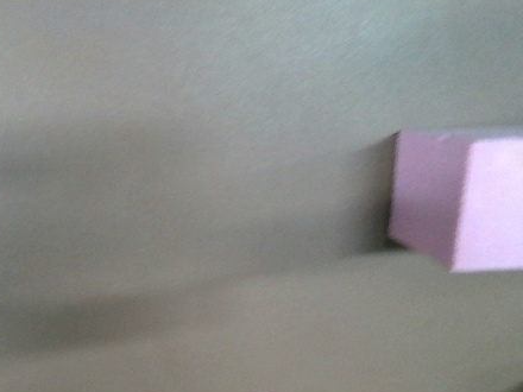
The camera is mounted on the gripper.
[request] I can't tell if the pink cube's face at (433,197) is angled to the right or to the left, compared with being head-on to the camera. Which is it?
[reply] left
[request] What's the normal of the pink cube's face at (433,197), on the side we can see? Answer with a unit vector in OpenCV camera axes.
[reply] [-0.96, 0.05, -0.26]
